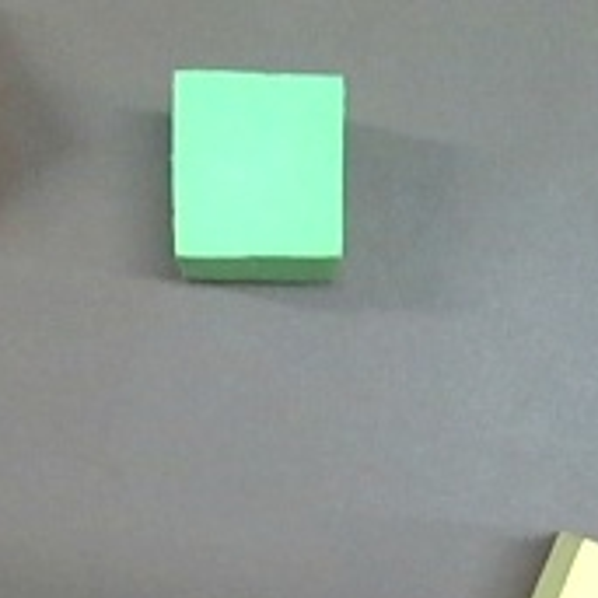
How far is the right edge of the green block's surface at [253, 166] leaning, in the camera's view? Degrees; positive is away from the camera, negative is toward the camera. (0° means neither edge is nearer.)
-5
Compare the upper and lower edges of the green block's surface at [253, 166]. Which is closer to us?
the lower edge
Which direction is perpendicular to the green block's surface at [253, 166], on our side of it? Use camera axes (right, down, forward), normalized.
[-0.06, -0.11, -0.99]
